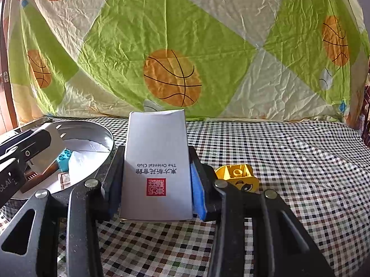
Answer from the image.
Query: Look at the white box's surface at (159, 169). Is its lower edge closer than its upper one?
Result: Yes.
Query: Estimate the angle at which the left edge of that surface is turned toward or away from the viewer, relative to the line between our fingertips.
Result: 4° away.
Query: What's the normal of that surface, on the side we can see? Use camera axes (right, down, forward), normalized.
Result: (0.09, -0.46, -0.89)
